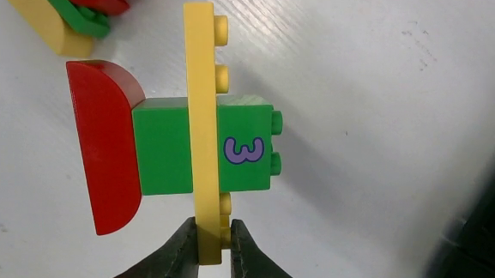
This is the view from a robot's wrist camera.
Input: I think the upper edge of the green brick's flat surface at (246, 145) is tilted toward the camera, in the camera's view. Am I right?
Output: yes
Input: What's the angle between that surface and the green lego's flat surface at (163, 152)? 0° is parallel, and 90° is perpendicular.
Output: 1°
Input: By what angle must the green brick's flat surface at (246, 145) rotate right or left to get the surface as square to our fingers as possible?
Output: turn it 3° left
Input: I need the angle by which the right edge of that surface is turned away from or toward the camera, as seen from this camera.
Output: 5° away from the camera
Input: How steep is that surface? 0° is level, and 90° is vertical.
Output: 13°
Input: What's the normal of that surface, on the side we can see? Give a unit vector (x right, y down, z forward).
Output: [0.09, 0.23, -0.97]
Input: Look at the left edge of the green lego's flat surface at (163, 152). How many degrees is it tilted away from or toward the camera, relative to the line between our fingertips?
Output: 4° toward the camera
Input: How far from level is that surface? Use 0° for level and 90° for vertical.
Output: 13°
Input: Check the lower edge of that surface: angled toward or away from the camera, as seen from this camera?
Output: away from the camera
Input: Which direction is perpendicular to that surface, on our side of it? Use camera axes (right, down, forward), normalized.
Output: [0.11, 0.21, -0.97]
